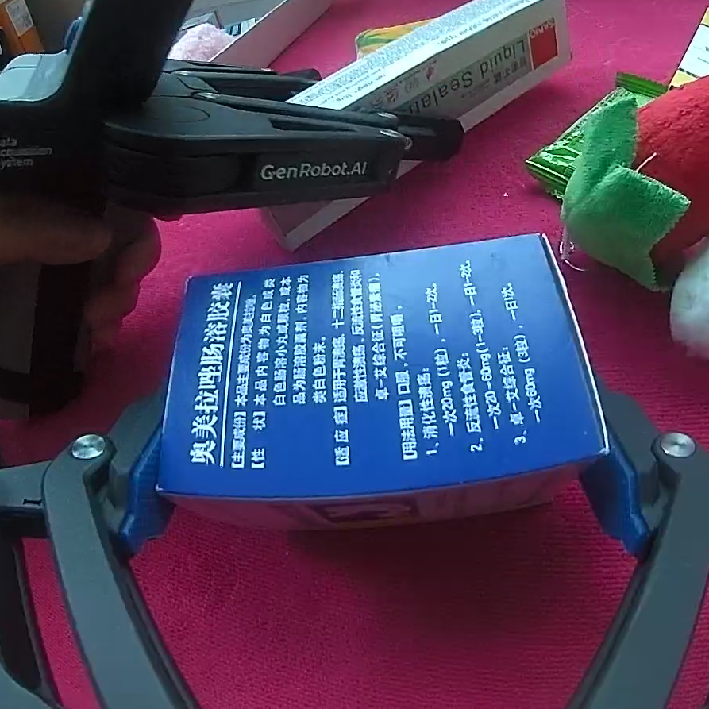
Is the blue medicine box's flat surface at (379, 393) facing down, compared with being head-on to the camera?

no

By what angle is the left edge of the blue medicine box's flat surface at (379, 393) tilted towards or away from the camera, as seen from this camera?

7° away

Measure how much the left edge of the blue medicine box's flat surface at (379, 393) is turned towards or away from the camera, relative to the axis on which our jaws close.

6° away

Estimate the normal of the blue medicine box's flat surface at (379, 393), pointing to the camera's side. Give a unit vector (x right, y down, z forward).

[-0.15, -0.44, -0.88]

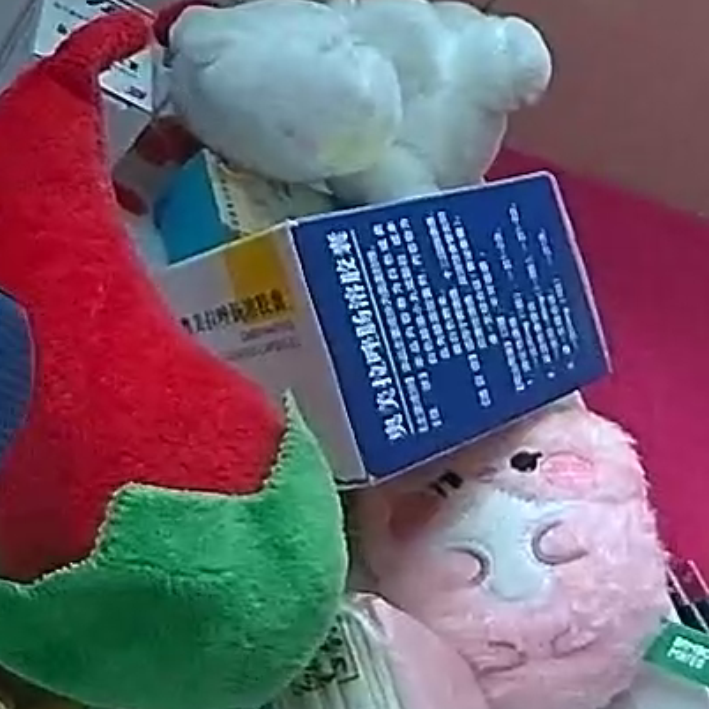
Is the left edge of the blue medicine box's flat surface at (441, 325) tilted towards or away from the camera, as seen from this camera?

towards

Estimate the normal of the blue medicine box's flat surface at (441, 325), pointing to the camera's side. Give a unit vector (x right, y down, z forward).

[0.64, -0.15, -0.75]

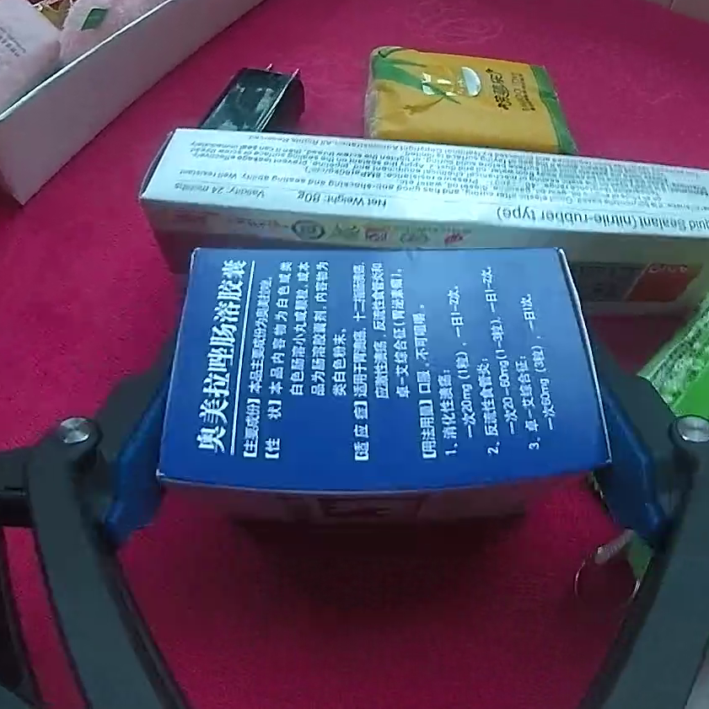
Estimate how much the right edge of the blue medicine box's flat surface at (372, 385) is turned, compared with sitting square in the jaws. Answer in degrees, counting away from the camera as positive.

2

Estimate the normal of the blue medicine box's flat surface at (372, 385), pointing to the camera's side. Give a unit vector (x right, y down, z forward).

[-0.01, -0.42, -0.91]

